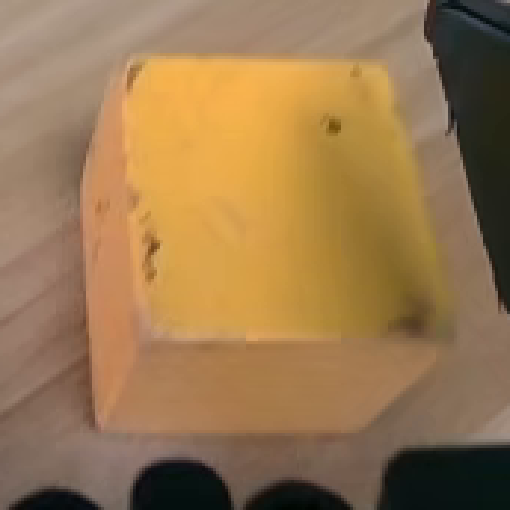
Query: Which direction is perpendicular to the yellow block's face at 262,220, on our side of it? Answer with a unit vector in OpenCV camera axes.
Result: [0.24, -0.41, -0.88]
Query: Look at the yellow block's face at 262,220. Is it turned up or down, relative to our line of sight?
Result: up
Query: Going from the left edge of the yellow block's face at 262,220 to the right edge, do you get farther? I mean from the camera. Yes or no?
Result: yes
